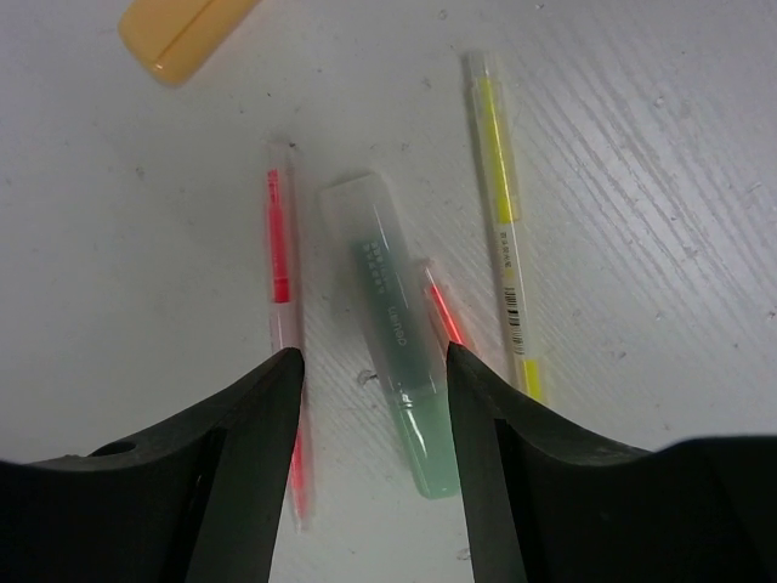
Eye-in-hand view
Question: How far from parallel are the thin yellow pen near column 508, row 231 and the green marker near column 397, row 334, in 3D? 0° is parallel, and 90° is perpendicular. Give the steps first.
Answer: Ends: lower column 530, row 402; upper column 483, row 49
Axis, upper to lower (right, down, forward): [0.19, 0.95, 0.23]
Other ends: upper column 351, row 179; lower column 445, row 497
Other axis, lower to upper: [-0.28, -0.94, -0.18]
Result: 6 deg

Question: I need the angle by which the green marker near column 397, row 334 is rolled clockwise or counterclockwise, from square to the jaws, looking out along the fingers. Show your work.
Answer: Ends: upper column 351, row 179; lower column 445, row 497
Axis, lower to upper (right, down, forward): [-0.28, -0.94, -0.18]
Fingers: [0.00, -0.76, 0.65]
Result: CCW by 19 deg

